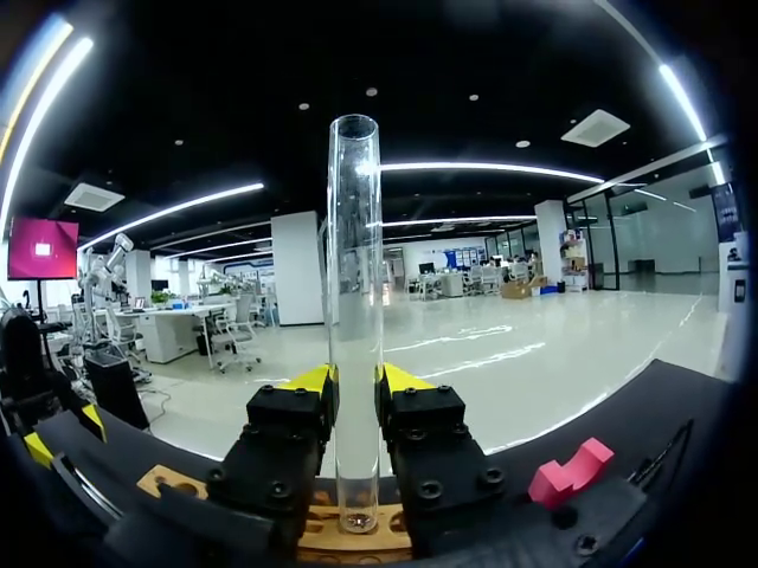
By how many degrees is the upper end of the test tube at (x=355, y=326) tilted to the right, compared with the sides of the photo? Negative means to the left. -1
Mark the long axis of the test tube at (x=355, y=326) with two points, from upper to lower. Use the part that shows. (x=355, y=115) and (x=360, y=532)
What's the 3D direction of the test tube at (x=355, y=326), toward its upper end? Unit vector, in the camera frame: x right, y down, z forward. x=-0.01, y=-1.00, z=0.00
